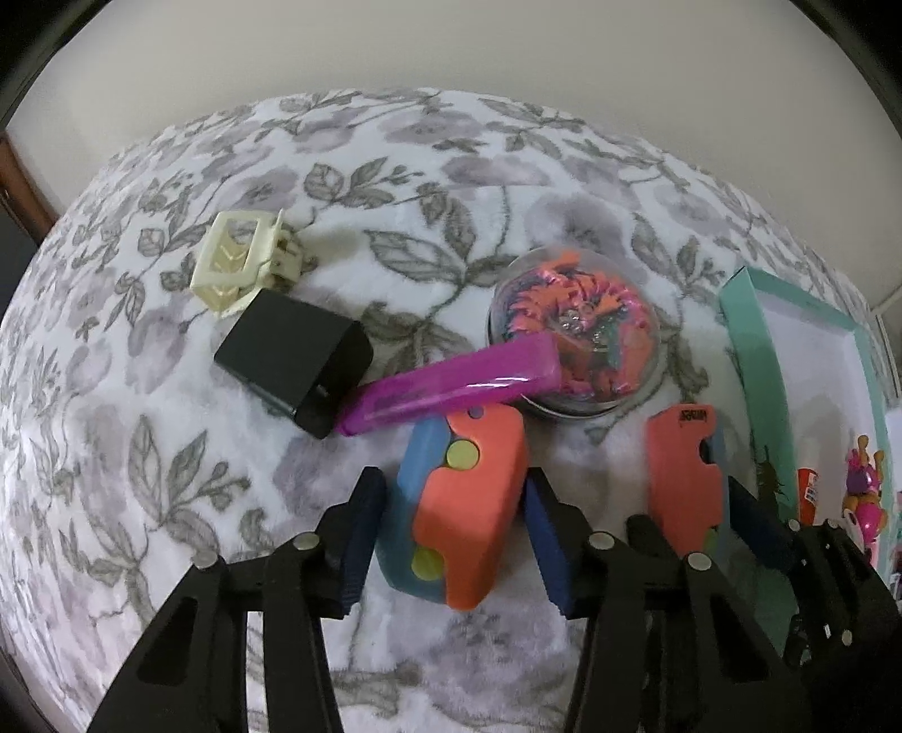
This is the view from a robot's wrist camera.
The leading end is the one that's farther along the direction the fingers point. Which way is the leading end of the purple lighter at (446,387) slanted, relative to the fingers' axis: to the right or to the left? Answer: Left
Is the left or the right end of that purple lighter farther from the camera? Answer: Left
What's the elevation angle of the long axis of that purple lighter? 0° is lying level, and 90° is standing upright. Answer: 26°
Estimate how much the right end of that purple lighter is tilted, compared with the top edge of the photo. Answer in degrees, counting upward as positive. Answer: 14
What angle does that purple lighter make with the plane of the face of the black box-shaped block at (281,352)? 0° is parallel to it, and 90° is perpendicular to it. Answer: 21°
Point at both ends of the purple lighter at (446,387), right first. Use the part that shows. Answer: (559,358) and (334,416)
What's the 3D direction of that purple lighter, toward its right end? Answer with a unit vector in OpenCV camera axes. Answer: x=0.91, y=-0.25, z=-0.33
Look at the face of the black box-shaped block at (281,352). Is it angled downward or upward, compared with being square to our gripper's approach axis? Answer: Up
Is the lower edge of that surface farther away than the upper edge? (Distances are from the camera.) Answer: No
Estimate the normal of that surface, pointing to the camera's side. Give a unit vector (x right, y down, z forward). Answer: x=-0.05, y=-0.43, z=-0.90
